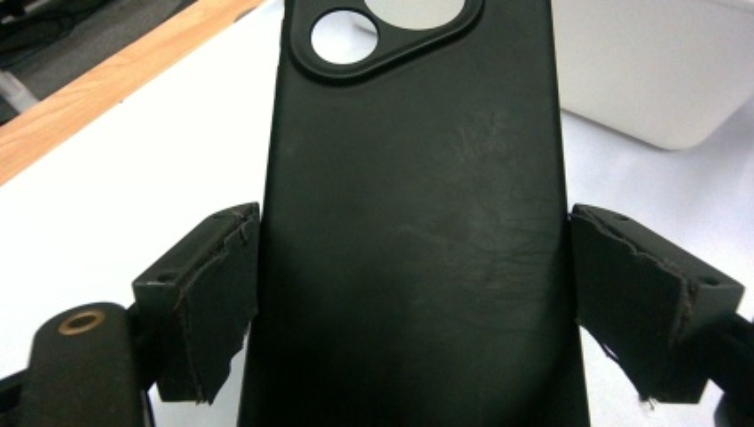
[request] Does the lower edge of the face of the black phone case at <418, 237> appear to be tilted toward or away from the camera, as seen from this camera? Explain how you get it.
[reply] Normal (right, down, forward): (-0.04, -0.20, -0.98)
Result: toward
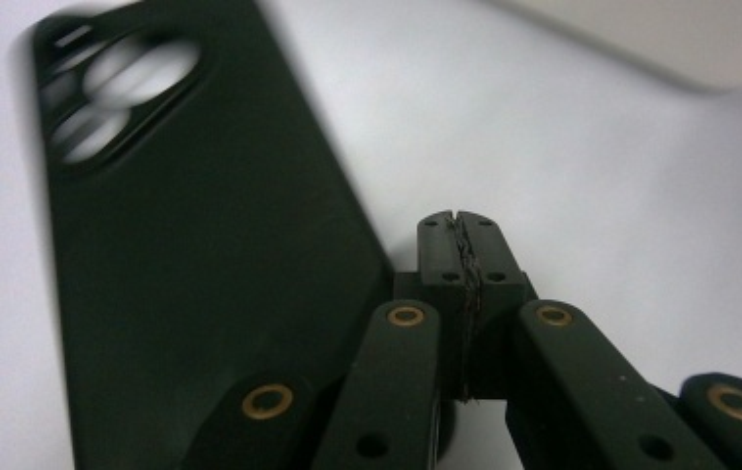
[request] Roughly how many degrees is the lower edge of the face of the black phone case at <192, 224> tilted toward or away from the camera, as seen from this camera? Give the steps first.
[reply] Normal (right, down, forward): (-0.11, -0.33, -0.94)
Result: toward by 23 degrees
